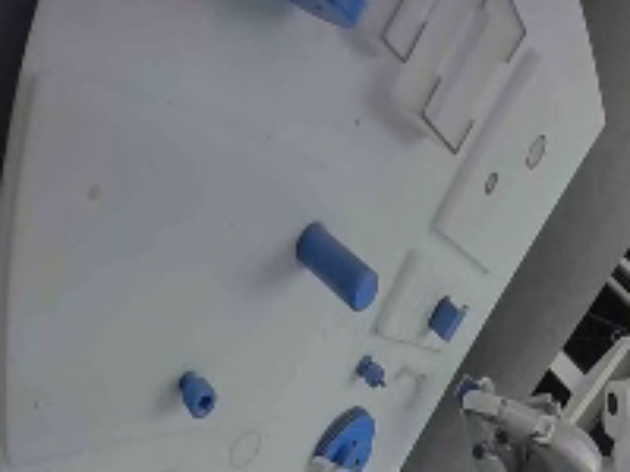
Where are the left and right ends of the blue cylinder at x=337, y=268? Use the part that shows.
x=301, y=237 and x=372, y=299
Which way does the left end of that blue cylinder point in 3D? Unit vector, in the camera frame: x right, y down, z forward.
(-0.64, -0.43, 0.64)
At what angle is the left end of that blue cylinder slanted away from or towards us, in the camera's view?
36° away.
